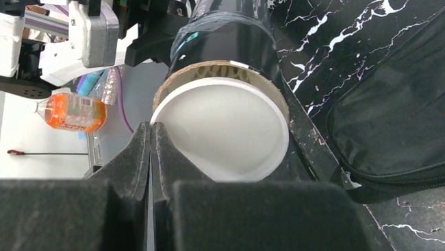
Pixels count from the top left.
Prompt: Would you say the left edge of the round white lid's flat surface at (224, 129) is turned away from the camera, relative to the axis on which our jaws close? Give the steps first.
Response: Normal (right, down, forward): (0.03, 0.44, -0.90)
Line between the fingertips: (0.98, -0.01, 0.22)
Result: yes

